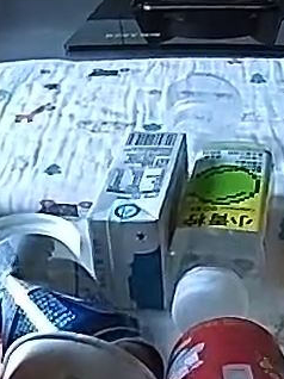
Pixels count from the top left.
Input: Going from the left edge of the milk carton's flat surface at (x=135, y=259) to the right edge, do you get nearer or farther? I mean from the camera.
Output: nearer
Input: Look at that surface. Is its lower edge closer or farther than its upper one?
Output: farther
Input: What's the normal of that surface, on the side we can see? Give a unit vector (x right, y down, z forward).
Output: [-0.13, 0.52, -0.85]
